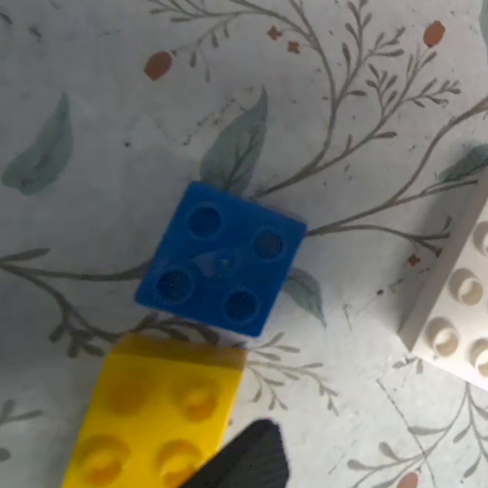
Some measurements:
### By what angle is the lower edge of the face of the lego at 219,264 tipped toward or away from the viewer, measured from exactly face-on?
Away by 10°

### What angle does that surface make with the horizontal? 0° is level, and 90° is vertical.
2°

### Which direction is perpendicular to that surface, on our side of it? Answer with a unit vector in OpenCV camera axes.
(-0.09, 0.14, -0.99)

